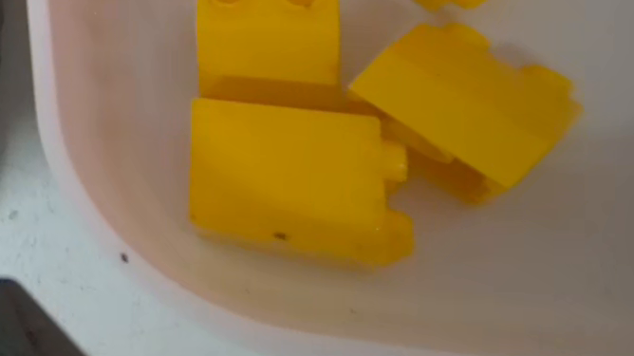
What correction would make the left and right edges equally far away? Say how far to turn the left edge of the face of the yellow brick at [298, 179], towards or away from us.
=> turn it away from us by 4°
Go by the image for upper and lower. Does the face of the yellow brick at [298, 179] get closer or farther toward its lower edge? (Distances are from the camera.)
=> closer
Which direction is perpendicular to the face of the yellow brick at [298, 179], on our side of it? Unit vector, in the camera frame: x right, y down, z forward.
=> [0.09, -0.15, -0.98]
